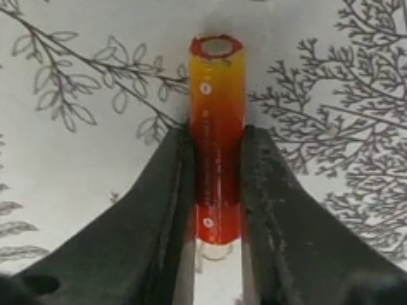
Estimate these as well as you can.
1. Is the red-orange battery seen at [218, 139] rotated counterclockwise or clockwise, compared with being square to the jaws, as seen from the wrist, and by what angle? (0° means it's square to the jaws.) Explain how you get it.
Ends: upper [218, 35]; lower [217, 245]
Axis, lower to upper (right, down, forward): (-0.01, -0.82, -0.58)
Fingers: (0.02, -0.84, 0.54)
Result: 1 deg CW.
